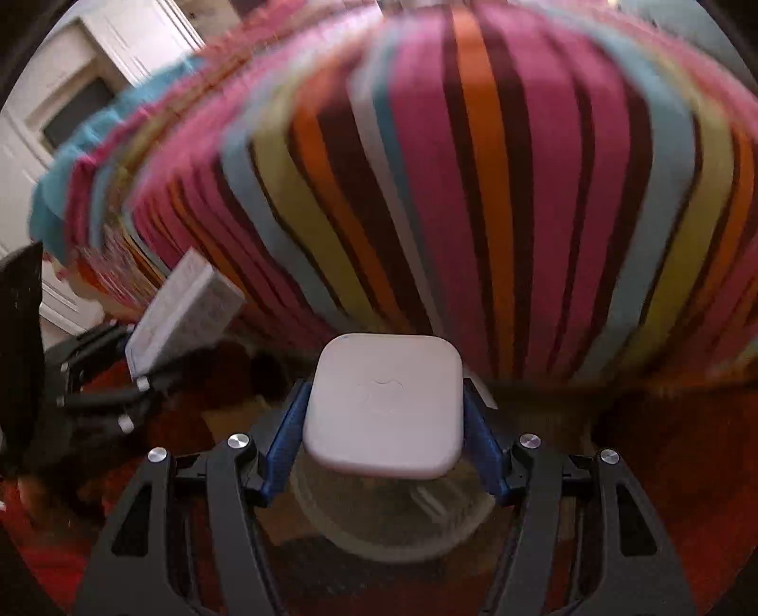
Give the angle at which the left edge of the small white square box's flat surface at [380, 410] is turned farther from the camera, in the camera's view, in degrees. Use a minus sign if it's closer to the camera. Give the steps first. Normal (right, down, forward): [-0.07, -0.59, -0.81]
Result: 4
